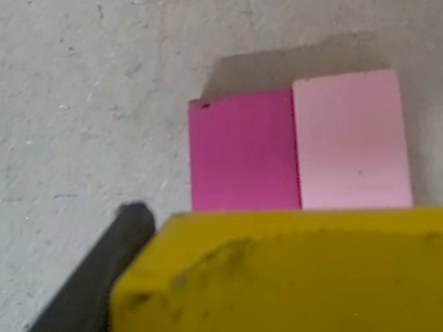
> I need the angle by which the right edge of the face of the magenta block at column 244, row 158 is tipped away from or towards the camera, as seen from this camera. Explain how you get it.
Normal (right, down, forward): [-0.23, 0.09, -0.97]
Result: 11 deg towards
